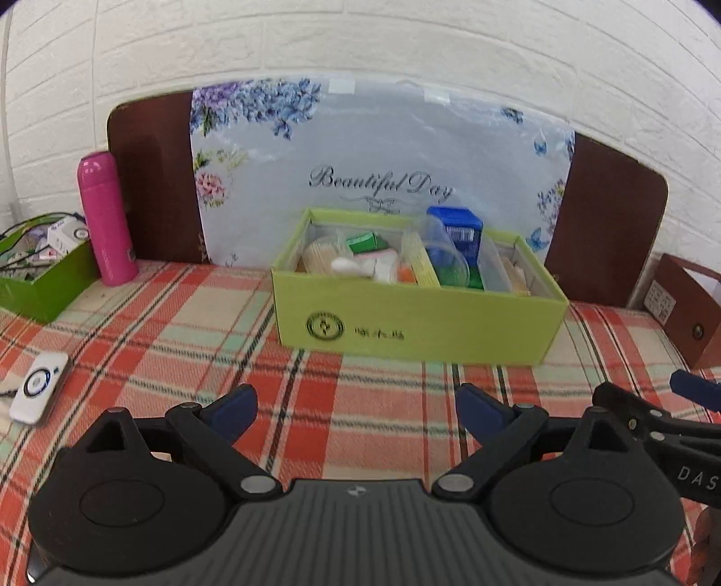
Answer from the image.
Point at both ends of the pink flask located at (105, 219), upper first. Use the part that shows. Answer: (93, 152) and (123, 284)
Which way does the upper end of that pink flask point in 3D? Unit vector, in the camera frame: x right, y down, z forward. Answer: [0.03, -0.85, -0.52]
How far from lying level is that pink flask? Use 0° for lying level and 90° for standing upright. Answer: 84 deg
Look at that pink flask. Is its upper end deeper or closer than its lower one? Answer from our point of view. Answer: closer
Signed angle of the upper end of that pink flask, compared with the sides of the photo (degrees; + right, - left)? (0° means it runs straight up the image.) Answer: -13
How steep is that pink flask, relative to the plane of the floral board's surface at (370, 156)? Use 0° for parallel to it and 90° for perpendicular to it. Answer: 2 deg
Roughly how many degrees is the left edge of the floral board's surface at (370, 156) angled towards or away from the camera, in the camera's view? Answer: away by 2 deg
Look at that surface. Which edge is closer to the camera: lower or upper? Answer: upper
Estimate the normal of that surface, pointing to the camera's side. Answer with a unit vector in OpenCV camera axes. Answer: [-0.06, 0.55, -0.84]
